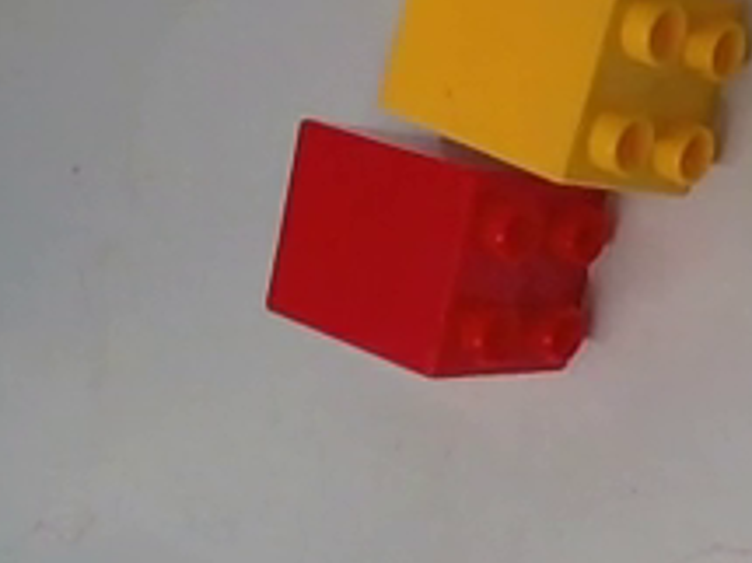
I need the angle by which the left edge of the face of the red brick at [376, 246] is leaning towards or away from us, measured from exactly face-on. 46 degrees away
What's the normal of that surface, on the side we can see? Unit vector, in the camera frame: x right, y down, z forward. (-0.72, -0.01, -0.70)
